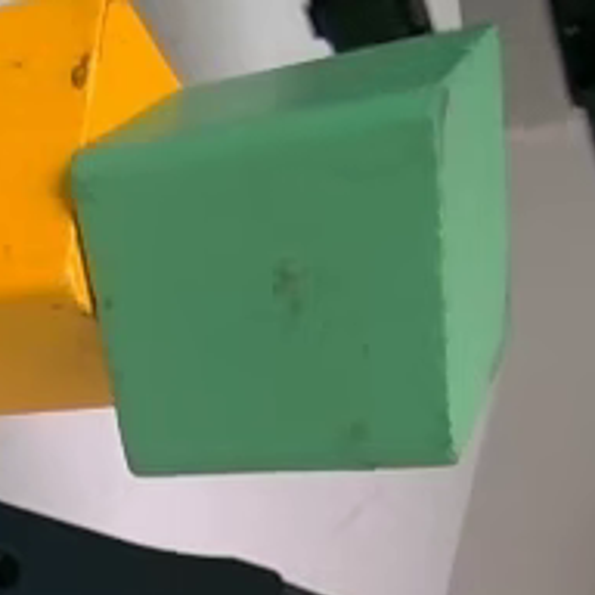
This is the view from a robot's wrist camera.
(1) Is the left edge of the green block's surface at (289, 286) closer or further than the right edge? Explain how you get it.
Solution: Normal (right, down, forward): (-0.21, 0.42, -0.88)
Result: Further.
